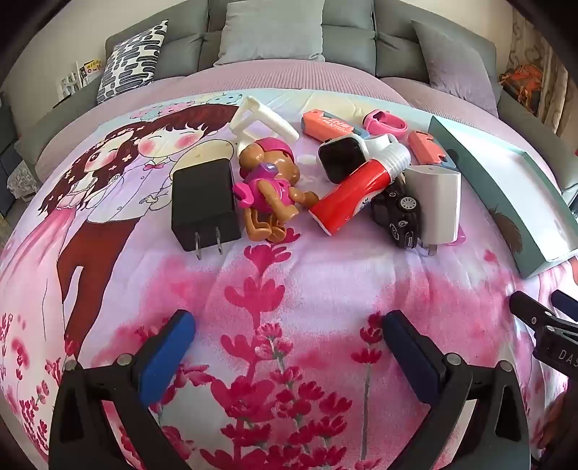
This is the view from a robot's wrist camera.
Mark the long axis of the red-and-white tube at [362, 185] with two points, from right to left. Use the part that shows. [406, 148] and [318, 223]
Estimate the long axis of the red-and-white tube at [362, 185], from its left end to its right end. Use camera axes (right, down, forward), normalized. [0.75, -0.65, -0.07]
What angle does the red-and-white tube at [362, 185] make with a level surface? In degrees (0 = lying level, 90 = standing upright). 28°
